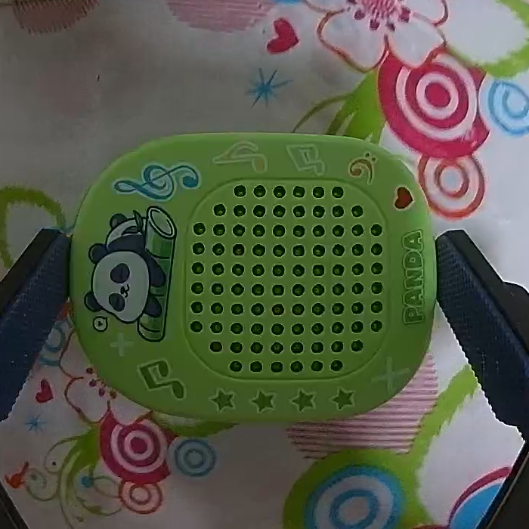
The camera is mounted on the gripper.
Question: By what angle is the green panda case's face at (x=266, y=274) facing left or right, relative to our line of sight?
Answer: 2° right

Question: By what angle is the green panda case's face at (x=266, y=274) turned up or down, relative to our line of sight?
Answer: 0°

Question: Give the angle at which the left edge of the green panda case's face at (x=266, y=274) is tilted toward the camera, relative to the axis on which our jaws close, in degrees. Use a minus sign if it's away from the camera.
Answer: 0

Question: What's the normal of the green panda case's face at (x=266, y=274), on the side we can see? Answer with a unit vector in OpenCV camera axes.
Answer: [0.02, -0.02, -1.00]

